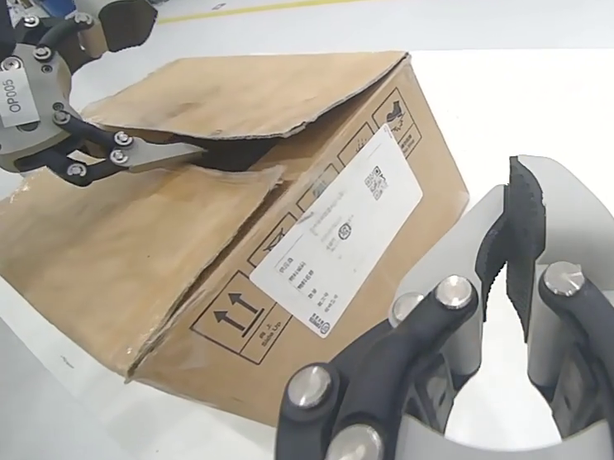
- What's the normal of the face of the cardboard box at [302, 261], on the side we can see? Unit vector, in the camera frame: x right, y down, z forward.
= [0.61, 0.20, -0.77]
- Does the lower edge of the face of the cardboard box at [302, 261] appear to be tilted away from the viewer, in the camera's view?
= Yes
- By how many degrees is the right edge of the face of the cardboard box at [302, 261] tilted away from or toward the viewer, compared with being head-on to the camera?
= Away from the viewer by 39 degrees
